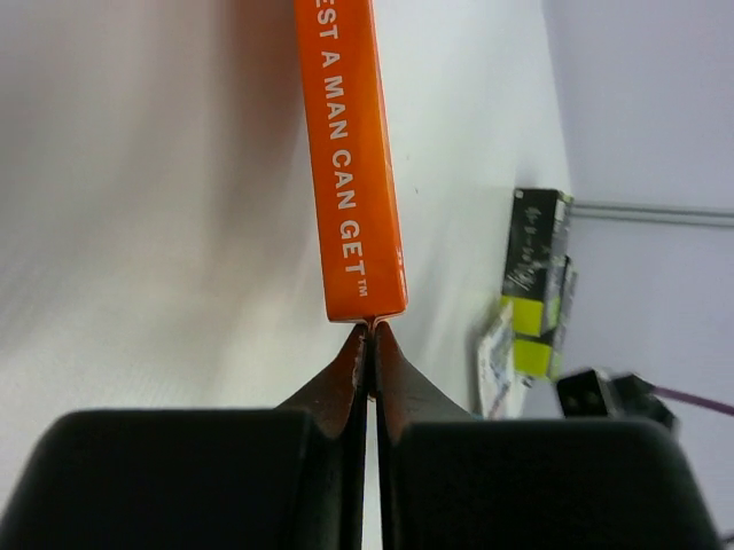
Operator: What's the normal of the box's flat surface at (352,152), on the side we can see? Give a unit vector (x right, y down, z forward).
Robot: [-0.20, 0.00, -0.98]
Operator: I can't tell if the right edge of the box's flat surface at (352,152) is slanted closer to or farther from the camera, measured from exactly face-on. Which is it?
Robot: closer to the camera
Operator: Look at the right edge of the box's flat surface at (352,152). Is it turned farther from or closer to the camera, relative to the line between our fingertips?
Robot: closer to the camera
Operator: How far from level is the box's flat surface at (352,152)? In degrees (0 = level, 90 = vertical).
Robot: 68°
